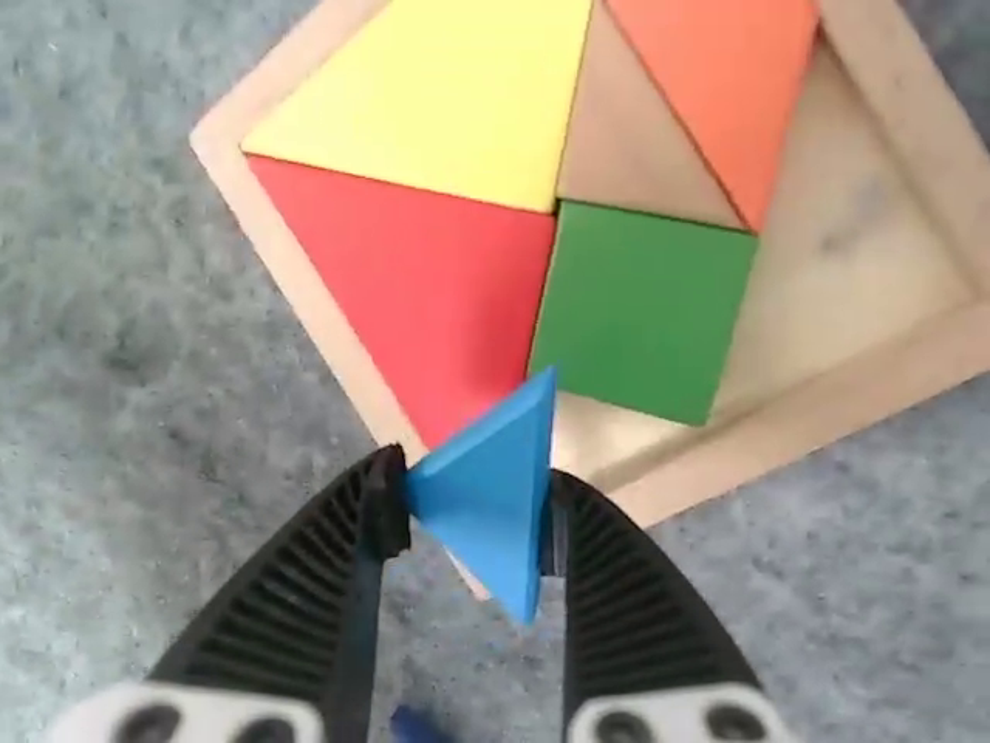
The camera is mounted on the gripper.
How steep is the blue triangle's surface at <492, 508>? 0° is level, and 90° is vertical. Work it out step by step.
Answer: Normal (right, down, forward): [-0.26, 0.41, -0.87]
Up: [-0.36, 0.16, -0.92]
Result: 16°
